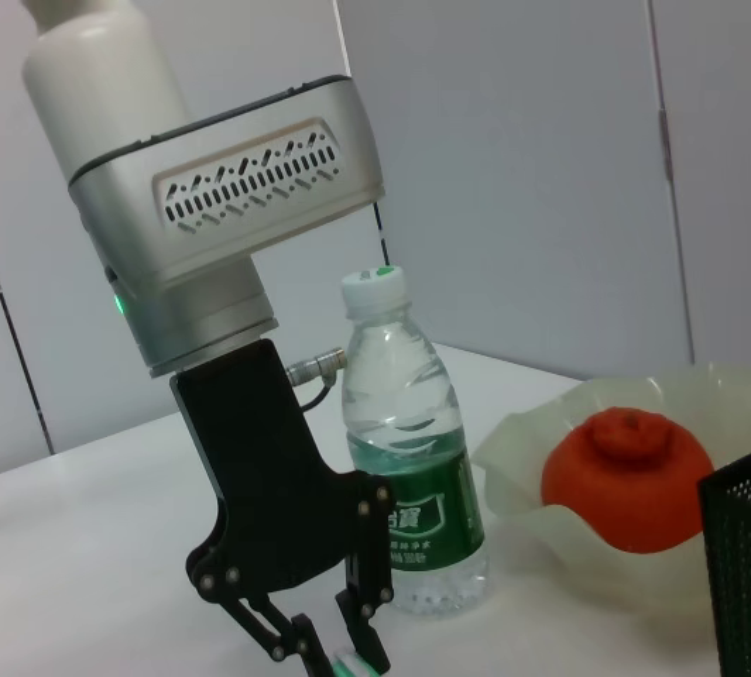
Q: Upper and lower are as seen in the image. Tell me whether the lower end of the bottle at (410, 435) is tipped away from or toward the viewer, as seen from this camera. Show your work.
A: Ends: lower (460, 612); upper (363, 270)
Axis, upper to lower (right, down, forward): [0.27, 0.95, 0.14]
Result: Away from the viewer
